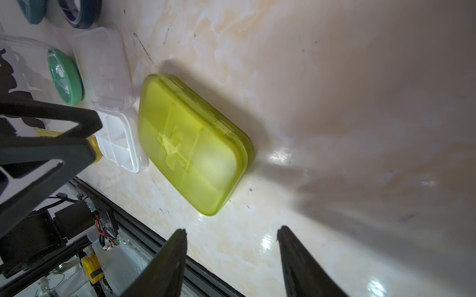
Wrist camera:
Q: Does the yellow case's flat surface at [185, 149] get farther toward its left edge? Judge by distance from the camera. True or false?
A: True
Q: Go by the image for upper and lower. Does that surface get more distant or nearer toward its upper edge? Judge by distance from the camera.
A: Nearer
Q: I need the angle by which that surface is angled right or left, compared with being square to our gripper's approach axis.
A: 32° left
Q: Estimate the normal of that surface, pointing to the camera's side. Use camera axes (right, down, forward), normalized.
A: (-0.51, 0.30, -0.80)
